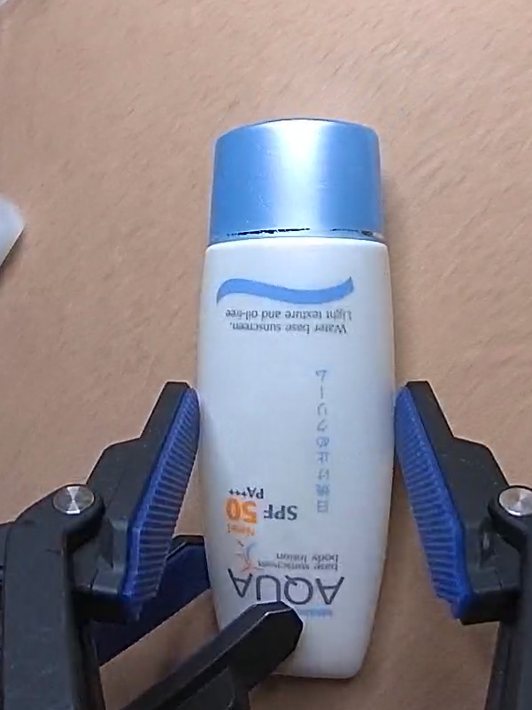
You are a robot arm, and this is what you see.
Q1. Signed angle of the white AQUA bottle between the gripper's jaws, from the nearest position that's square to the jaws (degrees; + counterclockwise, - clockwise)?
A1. 2

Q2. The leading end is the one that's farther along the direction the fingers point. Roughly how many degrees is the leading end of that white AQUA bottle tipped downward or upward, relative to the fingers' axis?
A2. 66° up

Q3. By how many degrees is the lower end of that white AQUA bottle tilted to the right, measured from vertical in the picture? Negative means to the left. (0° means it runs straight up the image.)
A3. 2

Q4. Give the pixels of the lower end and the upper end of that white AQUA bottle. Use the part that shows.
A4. [307, 678] and [291, 119]

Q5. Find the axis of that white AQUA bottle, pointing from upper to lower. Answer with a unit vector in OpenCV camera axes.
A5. (0.03, 1.00, 0.02)

